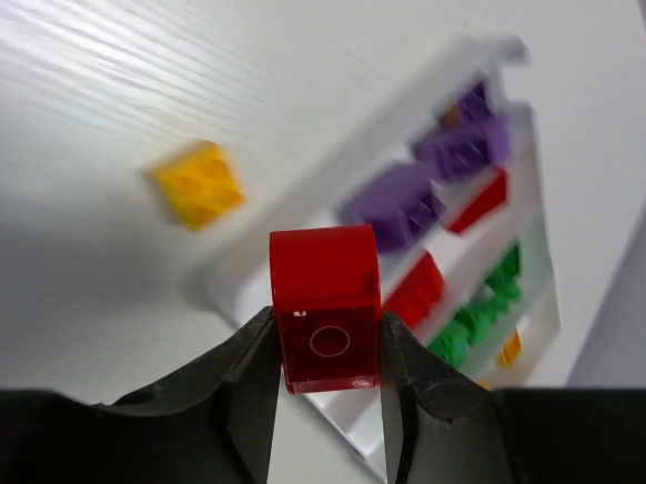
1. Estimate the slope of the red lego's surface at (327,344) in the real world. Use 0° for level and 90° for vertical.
35 degrees
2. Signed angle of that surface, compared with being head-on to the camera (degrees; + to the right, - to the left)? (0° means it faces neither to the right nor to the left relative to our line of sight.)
5
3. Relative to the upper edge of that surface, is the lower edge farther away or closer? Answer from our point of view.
Farther away
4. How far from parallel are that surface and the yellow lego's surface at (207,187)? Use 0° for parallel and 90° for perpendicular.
33 degrees
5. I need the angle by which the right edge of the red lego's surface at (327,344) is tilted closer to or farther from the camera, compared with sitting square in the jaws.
6 degrees farther from the camera
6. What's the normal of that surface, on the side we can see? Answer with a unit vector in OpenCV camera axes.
x=0.05, y=0.49, z=-0.87
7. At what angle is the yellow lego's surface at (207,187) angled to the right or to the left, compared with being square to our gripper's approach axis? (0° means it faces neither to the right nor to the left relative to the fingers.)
41 degrees to the right
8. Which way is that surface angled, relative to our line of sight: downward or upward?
Downward
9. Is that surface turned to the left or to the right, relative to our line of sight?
To the right
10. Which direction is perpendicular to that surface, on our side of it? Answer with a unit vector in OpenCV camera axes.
x=0.57, y=0.29, z=-0.77
